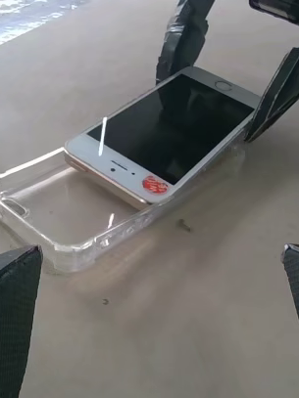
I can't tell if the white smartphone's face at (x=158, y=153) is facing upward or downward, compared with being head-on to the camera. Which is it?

upward

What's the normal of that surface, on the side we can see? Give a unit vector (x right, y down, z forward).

[0.14, -0.69, -0.71]

